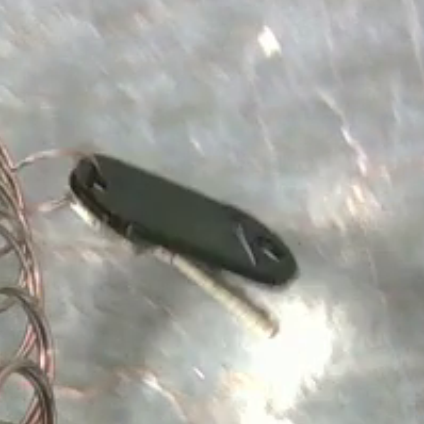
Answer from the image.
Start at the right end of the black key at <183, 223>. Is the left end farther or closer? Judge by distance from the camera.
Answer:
farther
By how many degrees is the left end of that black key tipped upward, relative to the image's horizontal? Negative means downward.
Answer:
22
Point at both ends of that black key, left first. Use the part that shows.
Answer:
<69, 176> and <299, 270>
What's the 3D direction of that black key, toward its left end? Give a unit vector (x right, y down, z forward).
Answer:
x=-0.85, y=-0.35, z=0.39
